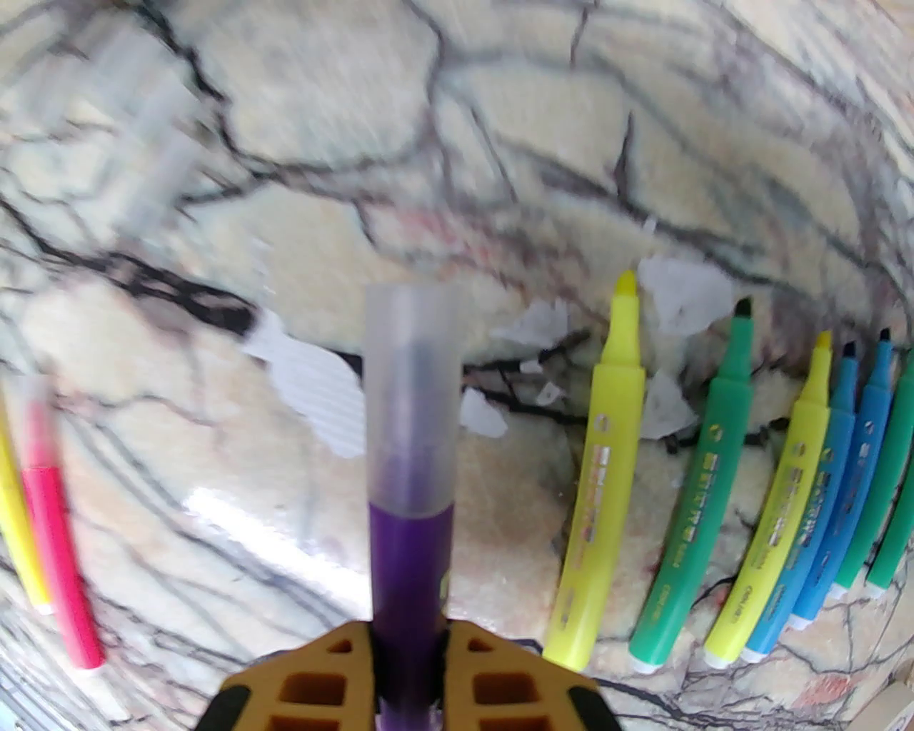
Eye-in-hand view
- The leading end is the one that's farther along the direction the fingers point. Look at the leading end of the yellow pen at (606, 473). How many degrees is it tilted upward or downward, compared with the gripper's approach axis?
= 63° up
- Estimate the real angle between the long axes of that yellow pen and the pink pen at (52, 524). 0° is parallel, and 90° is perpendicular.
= 10°
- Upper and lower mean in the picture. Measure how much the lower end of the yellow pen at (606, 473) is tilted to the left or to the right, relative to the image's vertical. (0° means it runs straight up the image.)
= 10° left
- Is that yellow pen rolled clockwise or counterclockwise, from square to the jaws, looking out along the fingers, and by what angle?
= 8° CW
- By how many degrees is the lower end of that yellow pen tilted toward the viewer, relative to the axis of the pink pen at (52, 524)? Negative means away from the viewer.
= 2
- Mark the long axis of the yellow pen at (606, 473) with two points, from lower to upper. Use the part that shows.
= (559, 667) and (626, 270)
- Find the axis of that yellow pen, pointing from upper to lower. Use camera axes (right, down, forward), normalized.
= [-0.11, 0.99, -0.01]
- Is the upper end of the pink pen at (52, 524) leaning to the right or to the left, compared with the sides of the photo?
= left
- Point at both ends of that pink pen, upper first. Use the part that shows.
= (37, 375) and (92, 668)
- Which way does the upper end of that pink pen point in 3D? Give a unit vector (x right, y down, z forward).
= [-0.06, -1.00, 0.04]
